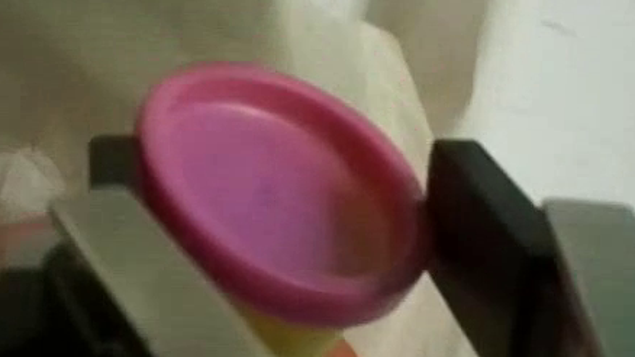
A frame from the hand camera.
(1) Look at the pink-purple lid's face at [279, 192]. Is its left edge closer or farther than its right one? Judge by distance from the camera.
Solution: closer
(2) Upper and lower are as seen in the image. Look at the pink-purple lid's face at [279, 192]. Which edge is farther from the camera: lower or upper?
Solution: the upper edge
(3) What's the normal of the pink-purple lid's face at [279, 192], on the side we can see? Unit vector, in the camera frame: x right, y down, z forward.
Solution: x=0.44, y=-0.68, z=-0.58
